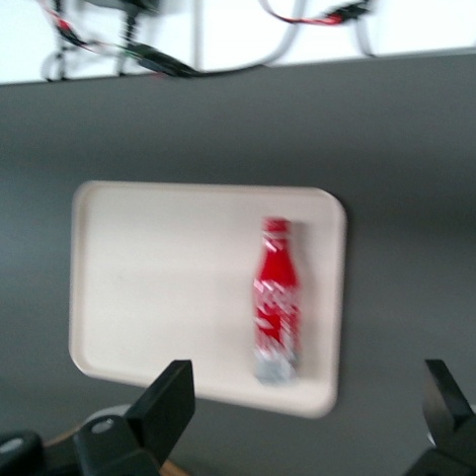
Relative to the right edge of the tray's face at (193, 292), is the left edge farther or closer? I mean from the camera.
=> farther
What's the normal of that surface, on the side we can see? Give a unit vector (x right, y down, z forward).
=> x=-0.42, y=0.01, z=-0.91
